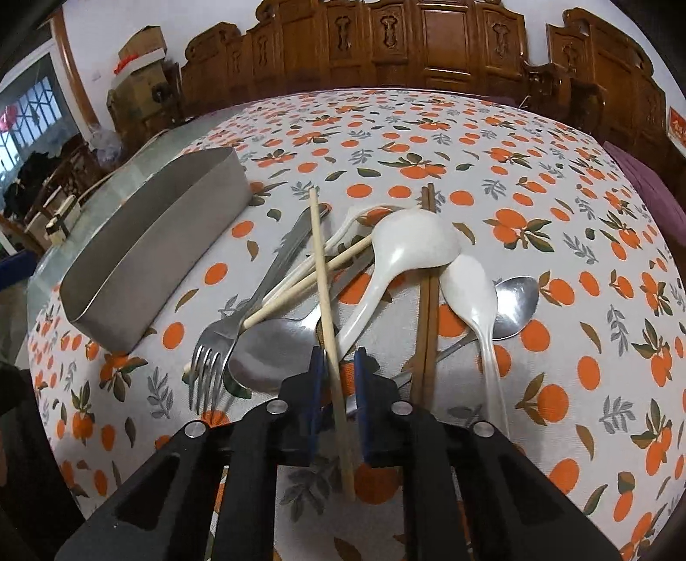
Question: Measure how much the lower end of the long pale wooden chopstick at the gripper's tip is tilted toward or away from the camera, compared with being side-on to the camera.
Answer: 31 deg toward the camera

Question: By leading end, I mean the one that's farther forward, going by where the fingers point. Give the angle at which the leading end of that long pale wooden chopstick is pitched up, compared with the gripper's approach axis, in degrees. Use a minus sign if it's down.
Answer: 43

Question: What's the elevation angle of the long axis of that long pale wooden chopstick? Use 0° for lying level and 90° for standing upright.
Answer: 5 deg

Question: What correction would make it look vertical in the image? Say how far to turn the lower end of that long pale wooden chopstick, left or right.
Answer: Turn it 7 deg left

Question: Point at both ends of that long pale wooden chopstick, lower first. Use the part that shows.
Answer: (352,500) and (311,186)

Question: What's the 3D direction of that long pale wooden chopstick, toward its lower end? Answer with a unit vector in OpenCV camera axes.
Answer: [0.14, 0.82, -0.56]

